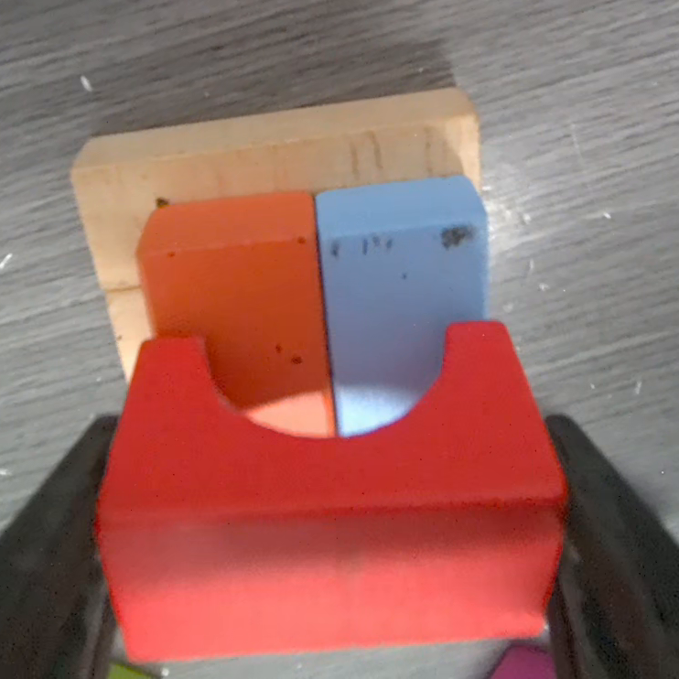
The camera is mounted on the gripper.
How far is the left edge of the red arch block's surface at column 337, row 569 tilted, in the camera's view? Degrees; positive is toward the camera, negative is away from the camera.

5

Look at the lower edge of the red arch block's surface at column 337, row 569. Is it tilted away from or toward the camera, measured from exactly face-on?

away from the camera

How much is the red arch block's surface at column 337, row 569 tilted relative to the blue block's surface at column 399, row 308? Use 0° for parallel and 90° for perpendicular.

4 degrees

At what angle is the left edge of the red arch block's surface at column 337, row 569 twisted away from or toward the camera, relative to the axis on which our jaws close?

1 degree toward the camera

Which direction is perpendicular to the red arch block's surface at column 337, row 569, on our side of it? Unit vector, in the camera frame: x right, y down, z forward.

[0.05, 0.66, -0.75]

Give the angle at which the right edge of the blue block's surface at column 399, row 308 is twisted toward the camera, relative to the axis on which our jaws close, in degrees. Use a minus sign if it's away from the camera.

-3

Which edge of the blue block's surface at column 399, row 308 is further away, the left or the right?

the right edge

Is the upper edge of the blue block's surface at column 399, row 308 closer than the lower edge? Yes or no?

yes

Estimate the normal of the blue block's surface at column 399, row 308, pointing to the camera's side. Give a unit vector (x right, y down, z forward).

[0.08, 0.60, -0.79]

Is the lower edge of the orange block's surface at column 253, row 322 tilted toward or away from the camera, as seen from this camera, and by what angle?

36 degrees away from the camera

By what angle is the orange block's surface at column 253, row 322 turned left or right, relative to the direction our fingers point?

4 degrees right

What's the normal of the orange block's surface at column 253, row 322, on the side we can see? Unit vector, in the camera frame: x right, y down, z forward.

[0.10, 0.61, -0.79]

